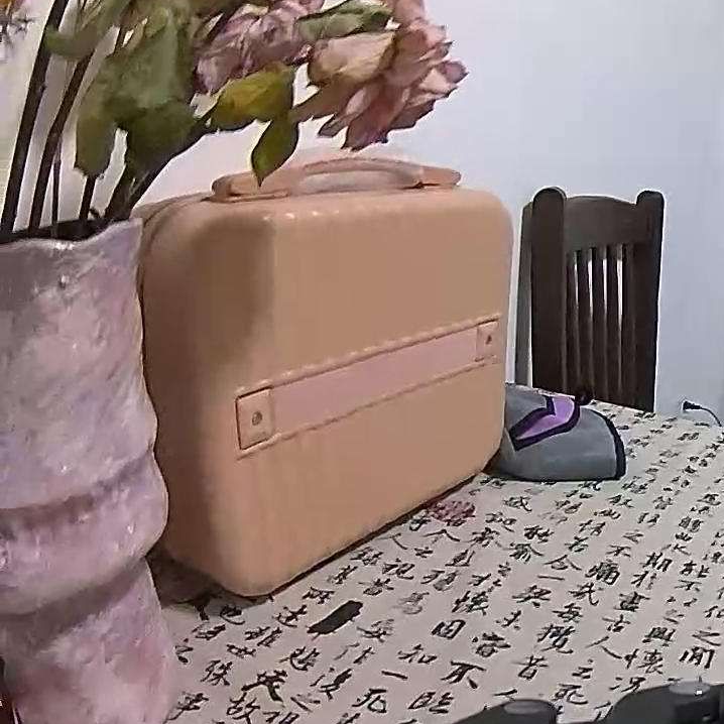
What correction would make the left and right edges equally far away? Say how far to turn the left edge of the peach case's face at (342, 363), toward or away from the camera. turn it 44 degrees away from the camera
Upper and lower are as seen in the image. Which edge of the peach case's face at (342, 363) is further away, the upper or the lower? lower
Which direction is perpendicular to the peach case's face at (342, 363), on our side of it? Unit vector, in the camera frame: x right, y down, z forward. [0.70, 0.16, -0.69]
